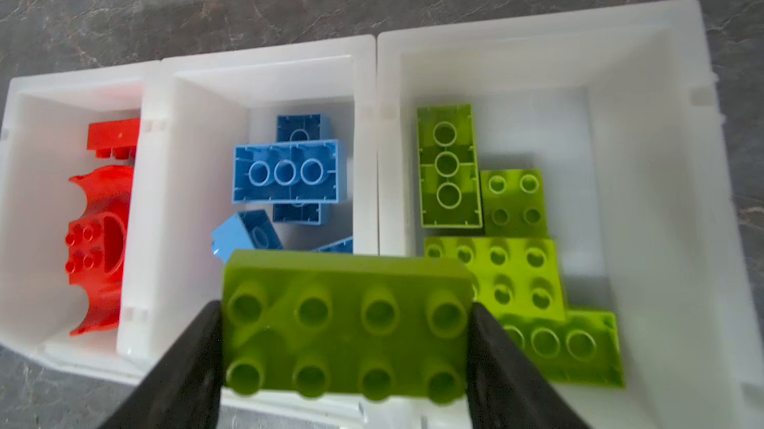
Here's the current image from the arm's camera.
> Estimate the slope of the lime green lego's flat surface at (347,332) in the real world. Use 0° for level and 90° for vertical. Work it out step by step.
Normal (right, down, forward): (0.11, 0.24, -0.96)
Up: (-0.18, 0.07, -0.98)
Result: 20 degrees
